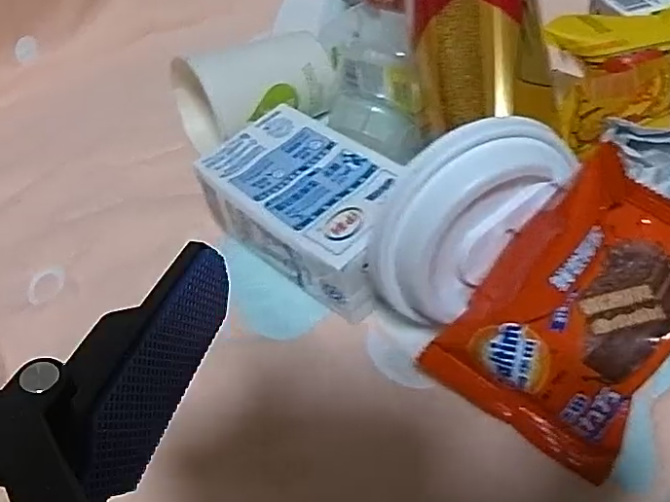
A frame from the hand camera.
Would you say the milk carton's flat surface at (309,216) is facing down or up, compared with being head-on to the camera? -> up
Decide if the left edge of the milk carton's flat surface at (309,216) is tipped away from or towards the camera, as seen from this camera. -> away
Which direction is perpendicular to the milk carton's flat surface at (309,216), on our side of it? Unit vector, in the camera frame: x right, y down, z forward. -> (-0.14, -0.66, -0.74)
